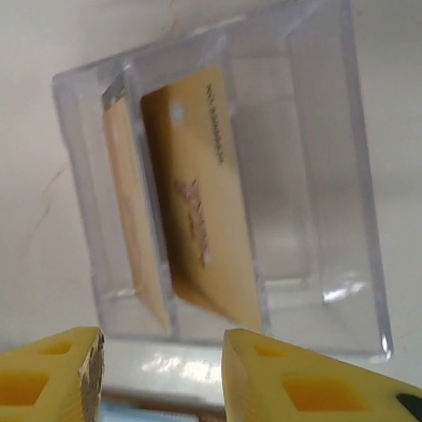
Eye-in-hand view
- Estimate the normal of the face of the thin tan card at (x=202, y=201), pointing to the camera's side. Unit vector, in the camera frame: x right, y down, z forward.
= x=-0.81, y=0.22, z=-0.54
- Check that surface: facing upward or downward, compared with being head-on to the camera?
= Down
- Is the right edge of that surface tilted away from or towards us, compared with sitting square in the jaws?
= Towards
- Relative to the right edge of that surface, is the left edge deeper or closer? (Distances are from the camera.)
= Deeper
